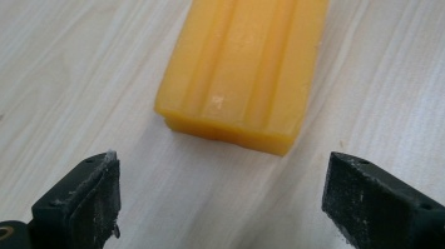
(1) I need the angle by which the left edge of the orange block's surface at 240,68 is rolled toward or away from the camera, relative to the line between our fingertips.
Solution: 9 degrees away from the camera
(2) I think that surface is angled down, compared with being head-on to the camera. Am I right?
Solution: no
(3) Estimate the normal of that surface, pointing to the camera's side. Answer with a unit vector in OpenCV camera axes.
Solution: (-0.07, -0.36, -0.93)
